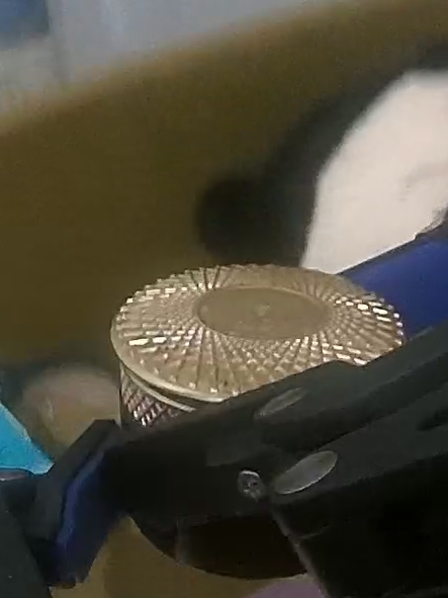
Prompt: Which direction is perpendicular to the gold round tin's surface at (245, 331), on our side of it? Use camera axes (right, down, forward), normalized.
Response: x=-0.07, y=-0.84, z=-0.54

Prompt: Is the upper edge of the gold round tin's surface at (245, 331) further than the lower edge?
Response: Yes.

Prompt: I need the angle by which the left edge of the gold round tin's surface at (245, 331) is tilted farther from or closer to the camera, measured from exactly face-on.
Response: 5° farther.

